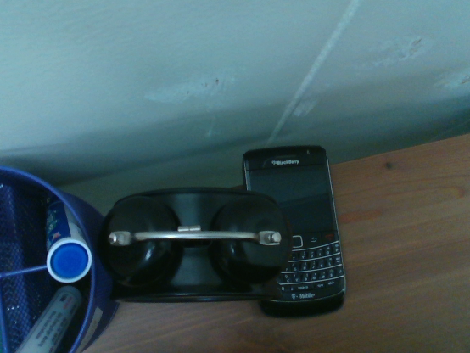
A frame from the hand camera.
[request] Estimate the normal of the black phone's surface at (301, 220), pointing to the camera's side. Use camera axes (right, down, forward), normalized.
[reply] [0.07, -0.20, -0.98]
